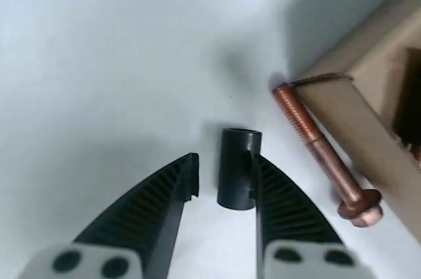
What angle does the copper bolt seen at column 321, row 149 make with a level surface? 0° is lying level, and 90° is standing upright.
7°
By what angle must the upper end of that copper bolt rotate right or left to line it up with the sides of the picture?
turn it right by 34°
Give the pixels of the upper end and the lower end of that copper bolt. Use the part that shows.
column 278, row 85 and column 372, row 224
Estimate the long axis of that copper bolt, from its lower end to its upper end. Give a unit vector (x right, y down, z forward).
[-0.55, -0.84, 0.01]
